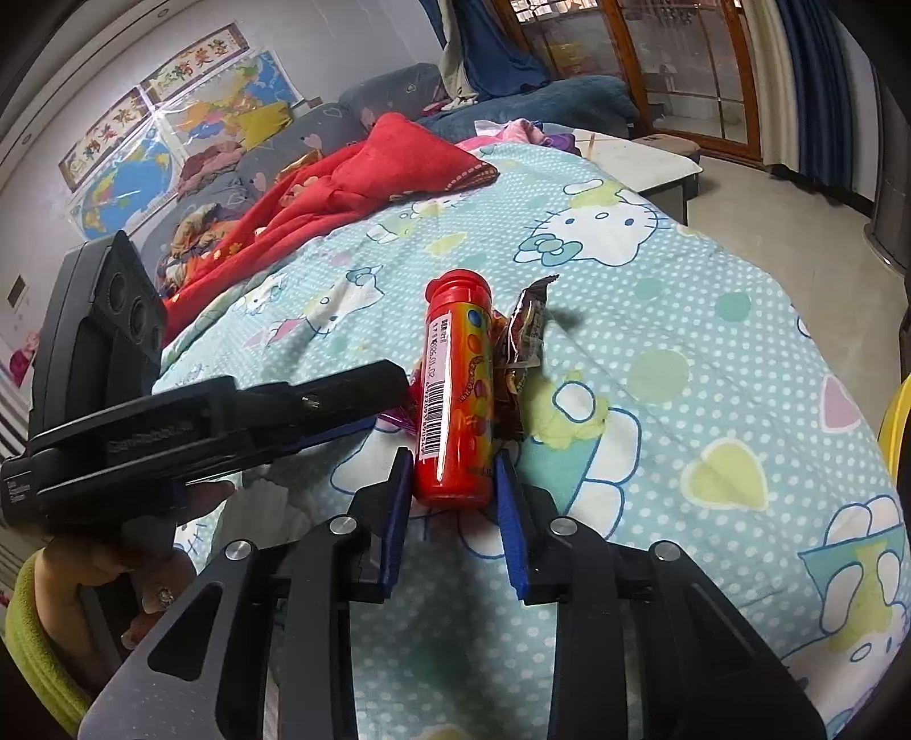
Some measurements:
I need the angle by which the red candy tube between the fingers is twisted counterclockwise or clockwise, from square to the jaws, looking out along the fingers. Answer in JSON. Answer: {"direction": "clockwise", "degrees": 2}
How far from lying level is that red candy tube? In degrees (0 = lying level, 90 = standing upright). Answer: 12°
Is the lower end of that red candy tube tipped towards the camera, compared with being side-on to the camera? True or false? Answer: true
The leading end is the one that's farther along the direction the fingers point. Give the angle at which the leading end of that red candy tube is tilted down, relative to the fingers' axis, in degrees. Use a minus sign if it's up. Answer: -47
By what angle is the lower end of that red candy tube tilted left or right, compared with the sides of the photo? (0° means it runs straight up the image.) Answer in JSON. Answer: {"direction": "left", "degrees": 1}
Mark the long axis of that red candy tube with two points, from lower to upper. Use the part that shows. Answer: (x=455, y=508) and (x=460, y=270)
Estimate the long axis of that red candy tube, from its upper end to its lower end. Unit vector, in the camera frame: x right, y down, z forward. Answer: x=-0.02, y=0.88, z=-0.48
